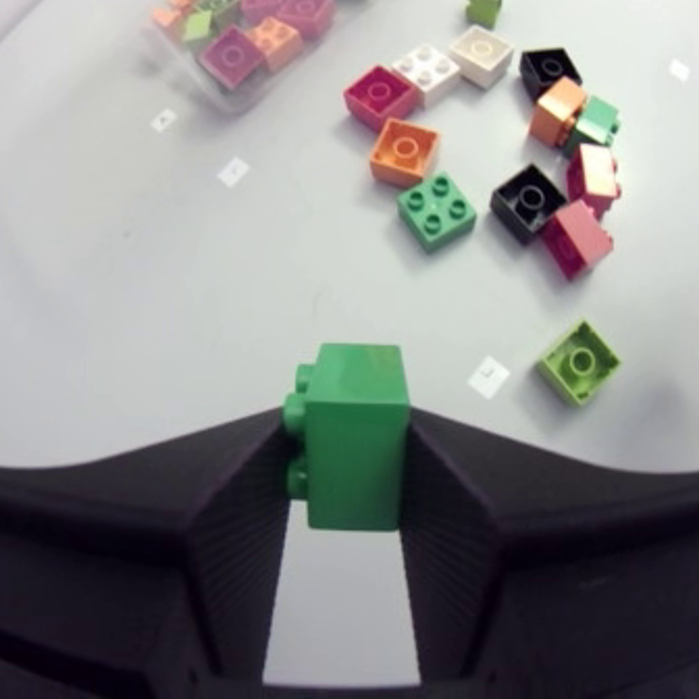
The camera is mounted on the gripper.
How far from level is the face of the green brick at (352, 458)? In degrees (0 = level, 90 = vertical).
27 degrees.
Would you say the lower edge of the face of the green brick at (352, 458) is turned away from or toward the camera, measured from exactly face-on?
Away.
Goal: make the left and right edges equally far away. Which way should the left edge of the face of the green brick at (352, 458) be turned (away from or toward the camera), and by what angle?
Turn it 1 degree toward the camera.
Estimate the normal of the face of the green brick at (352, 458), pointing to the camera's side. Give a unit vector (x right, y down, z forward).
(-0.03, 0.30, -0.95)
